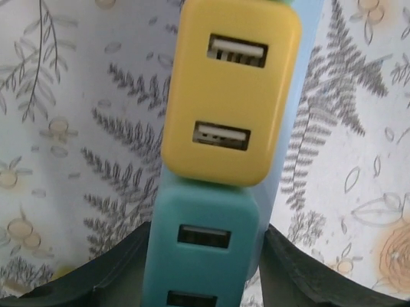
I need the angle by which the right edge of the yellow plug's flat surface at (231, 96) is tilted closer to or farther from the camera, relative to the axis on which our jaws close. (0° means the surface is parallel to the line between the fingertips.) 1° farther from the camera.
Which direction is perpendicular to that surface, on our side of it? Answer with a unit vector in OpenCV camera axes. [-0.01, 0.22, -0.97]
